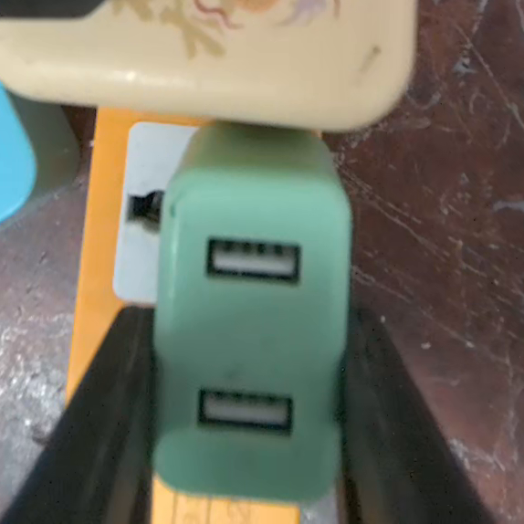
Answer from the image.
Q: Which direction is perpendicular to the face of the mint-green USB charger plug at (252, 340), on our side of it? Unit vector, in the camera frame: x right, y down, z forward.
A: [-0.02, 0.32, -0.95]
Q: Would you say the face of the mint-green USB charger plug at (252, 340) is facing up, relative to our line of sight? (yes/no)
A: no
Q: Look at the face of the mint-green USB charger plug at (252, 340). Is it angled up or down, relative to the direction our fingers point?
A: up
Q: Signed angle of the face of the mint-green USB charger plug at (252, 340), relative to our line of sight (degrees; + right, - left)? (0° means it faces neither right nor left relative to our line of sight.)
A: -2
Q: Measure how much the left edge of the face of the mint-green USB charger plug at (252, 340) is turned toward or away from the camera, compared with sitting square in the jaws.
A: away by 2 deg
